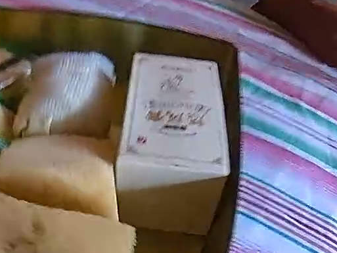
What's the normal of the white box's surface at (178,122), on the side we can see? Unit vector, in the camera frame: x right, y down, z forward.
x=0.10, y=-0.76, z=-0.64

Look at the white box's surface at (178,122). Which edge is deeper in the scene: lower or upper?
the upper edge

